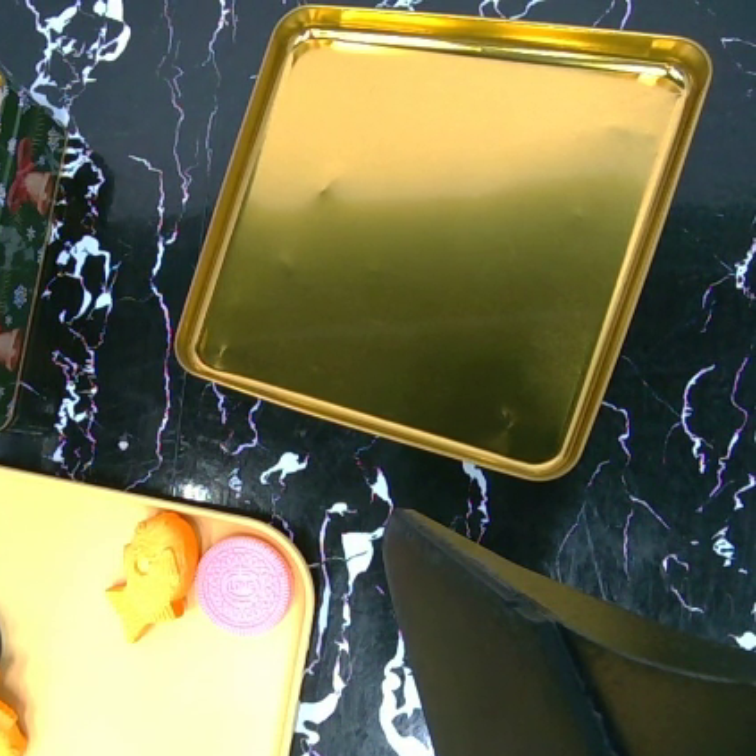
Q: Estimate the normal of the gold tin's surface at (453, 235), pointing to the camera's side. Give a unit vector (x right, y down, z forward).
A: [-0.09, -0.14, -0.99]
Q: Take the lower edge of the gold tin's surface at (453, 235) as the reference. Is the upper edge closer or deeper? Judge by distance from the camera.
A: deeper
